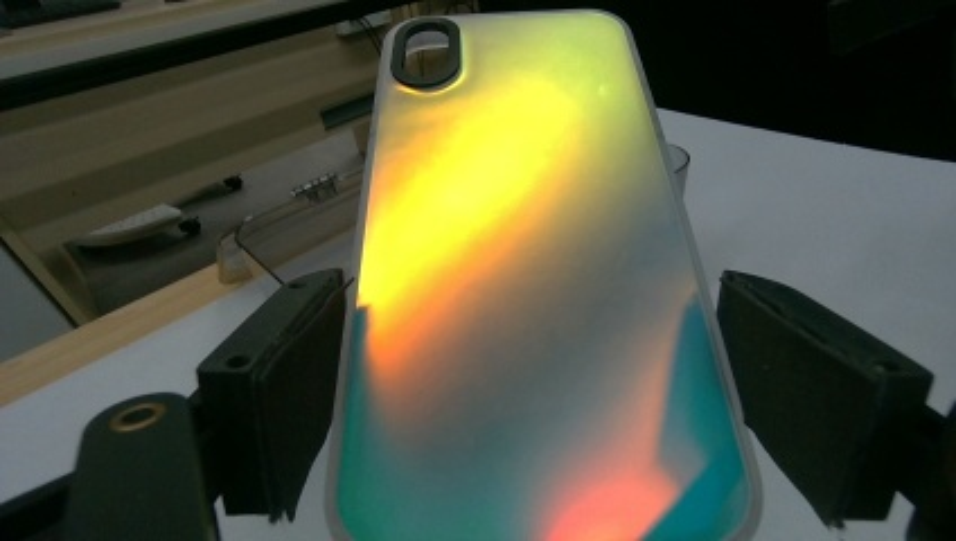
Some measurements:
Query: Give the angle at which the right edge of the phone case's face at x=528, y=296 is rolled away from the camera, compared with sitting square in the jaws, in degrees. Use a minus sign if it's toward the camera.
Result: -2
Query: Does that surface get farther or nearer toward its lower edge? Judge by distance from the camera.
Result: Nearer.
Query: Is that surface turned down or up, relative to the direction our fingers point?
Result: Up.
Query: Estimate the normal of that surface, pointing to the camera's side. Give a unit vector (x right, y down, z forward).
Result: [-0.04, -0.44, -0.90]
